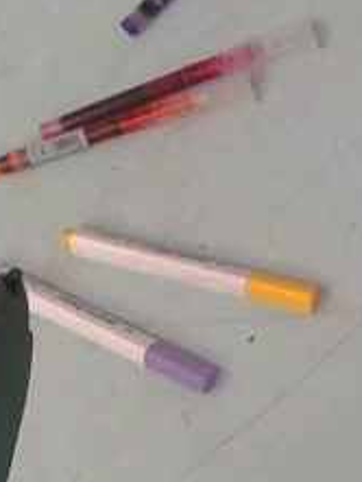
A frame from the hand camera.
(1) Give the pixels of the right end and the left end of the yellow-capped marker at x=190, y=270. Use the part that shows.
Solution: x=319, y=302 and x=60, y=238
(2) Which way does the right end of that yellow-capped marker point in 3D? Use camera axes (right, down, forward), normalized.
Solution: [0.91, 0.22, -0.34]
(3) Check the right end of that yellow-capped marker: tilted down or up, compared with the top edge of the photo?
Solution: down
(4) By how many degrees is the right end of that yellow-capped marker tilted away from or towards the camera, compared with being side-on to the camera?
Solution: 20° towards
